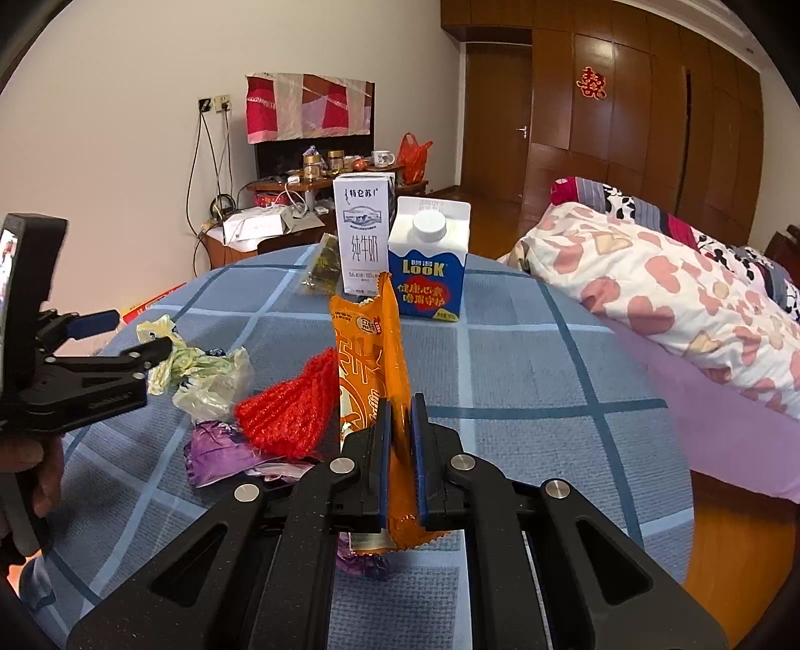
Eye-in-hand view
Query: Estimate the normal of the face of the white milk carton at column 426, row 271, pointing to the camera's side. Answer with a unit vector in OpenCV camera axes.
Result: [-0.20, 0.56, -0.80]
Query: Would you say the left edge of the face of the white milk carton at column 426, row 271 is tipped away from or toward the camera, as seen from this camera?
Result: Away
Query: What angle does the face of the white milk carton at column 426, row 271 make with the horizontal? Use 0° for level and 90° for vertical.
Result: 88 degrees
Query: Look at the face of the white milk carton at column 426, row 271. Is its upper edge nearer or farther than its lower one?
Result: Nearer
